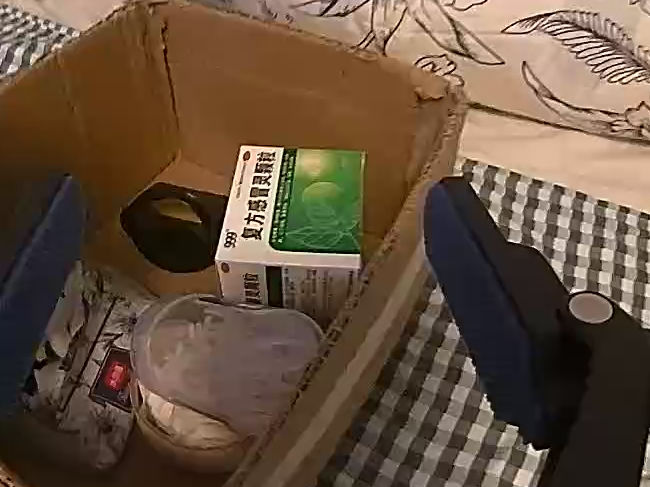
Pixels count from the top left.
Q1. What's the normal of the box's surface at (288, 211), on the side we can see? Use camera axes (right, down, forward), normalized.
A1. (0.00, -0.61, -0.79)

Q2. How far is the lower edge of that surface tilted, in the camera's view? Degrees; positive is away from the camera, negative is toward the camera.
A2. -41

